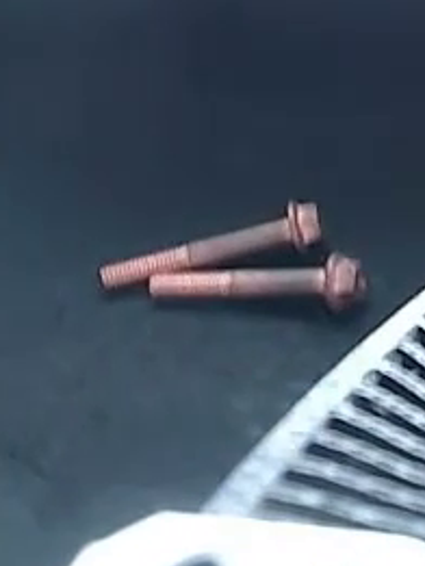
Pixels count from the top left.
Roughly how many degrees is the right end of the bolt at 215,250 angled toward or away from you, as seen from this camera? Toward me by 19°
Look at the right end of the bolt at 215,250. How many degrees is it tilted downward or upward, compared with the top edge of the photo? Upward by 14°
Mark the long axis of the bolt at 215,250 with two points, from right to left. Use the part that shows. 320,223 and 100,279
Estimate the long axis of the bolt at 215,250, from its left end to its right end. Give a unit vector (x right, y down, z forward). [0.92, -0.22, -0.34]
